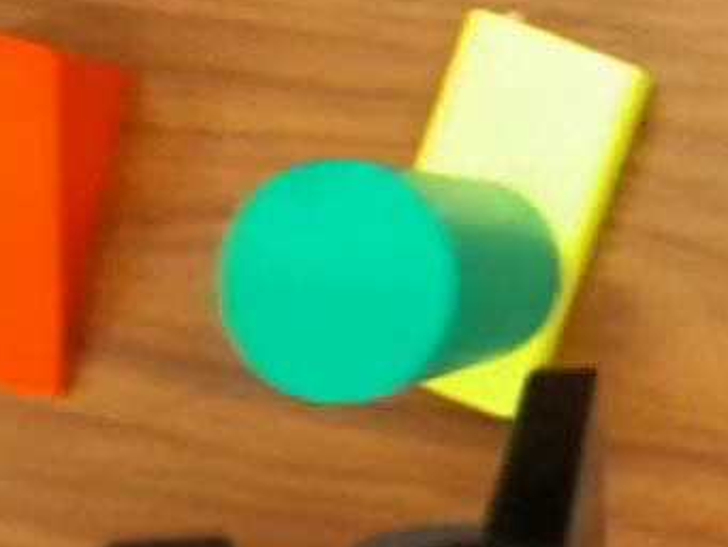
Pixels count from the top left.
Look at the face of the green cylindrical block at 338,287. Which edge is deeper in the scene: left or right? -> left
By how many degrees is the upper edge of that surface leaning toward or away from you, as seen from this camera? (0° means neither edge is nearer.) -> away by 3°
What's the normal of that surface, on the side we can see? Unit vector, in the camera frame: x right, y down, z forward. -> (-0.36, -0.06, -0.93)
